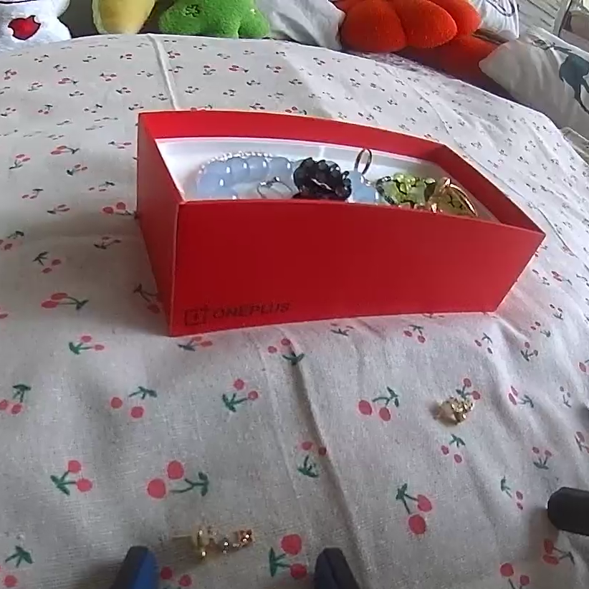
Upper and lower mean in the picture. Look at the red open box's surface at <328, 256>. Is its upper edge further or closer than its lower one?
closer

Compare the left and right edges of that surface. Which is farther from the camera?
the right edge

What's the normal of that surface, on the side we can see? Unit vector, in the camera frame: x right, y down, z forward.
[0.37, 0.63, -0.68]

